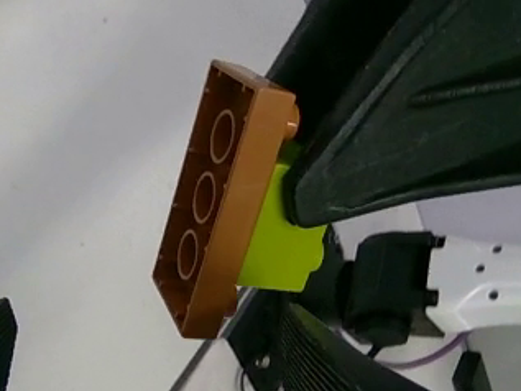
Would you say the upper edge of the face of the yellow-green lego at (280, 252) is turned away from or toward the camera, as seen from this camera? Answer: toward
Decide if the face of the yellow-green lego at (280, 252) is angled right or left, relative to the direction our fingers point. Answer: right
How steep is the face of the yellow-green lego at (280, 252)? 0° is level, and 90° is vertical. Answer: 43°
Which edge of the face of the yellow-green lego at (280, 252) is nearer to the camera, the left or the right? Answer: left
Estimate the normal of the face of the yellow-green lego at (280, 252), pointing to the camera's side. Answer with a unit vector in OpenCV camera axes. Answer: [0.36, 0.39, -0.85]
